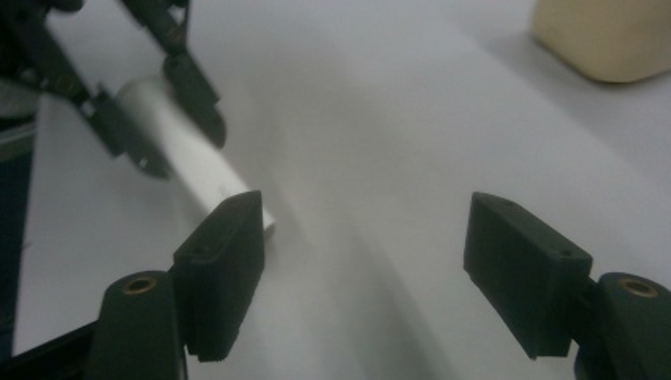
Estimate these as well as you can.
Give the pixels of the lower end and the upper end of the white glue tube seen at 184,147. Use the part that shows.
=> 229,204 and 132,82
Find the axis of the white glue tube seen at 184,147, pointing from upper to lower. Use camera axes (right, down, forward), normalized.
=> x=0.65, y=0.74, z=-0.18
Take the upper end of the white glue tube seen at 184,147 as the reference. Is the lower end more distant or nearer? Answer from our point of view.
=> nearer
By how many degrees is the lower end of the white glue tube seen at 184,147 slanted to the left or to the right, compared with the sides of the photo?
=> 39 deg to the right
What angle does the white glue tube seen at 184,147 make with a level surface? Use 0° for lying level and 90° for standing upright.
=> 17 deg
